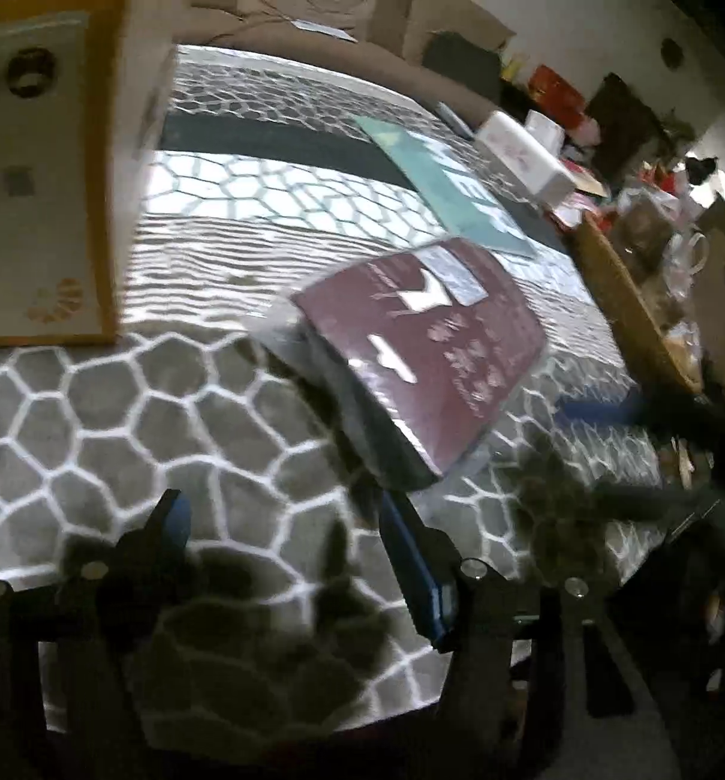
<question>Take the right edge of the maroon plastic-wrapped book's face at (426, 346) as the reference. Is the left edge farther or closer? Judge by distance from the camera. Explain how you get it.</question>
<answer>Normal (right, down, forward): (0.44, -0.40, -0.80)
Result: Closer</answer>
